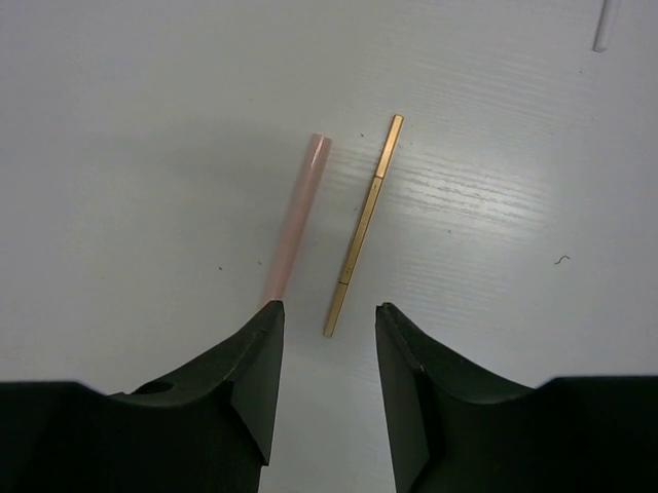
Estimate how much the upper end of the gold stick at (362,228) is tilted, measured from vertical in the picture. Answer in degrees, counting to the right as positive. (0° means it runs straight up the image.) 18
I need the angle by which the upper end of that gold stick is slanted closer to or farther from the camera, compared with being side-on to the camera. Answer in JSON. {"direction": "closer", "degrees": 8}
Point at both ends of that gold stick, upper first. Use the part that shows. (399,115) and (325,336)
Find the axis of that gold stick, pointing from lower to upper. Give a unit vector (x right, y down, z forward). x=0.30, y=-0.93, z=-0.19
